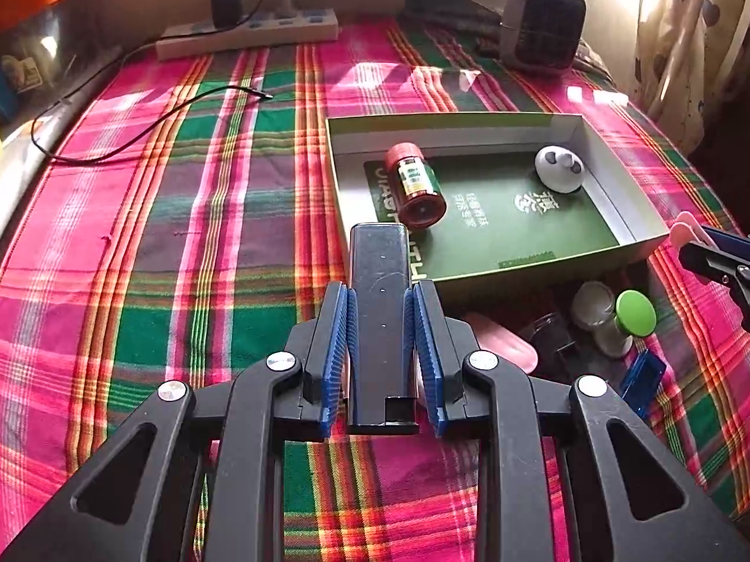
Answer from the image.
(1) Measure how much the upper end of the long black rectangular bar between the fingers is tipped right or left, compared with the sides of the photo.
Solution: 0 degrees.
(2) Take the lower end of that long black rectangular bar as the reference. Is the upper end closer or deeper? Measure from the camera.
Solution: Deeper.
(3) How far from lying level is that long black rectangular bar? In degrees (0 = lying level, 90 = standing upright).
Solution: 7 degrees.
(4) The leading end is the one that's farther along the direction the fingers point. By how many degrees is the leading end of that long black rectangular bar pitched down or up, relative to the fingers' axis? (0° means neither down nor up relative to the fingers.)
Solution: Up by 38 degrees.
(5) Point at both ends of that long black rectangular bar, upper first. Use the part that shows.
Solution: column 380, row 223 and column 381, row 435
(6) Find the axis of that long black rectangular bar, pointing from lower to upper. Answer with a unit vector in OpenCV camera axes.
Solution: x=0.01, y=-0.92, z=0.40
